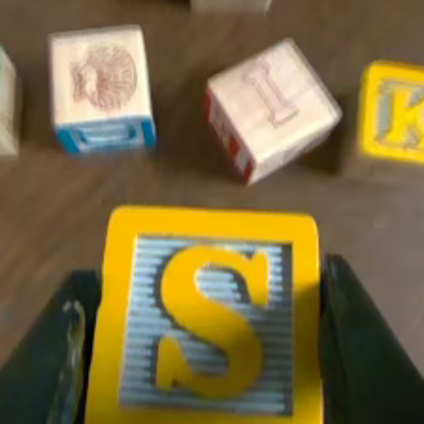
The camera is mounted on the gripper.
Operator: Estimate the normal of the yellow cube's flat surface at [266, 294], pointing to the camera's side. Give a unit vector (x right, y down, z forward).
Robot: (0.03, -0.30, -0.95)
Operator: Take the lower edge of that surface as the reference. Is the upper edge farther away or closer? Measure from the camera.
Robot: farther away
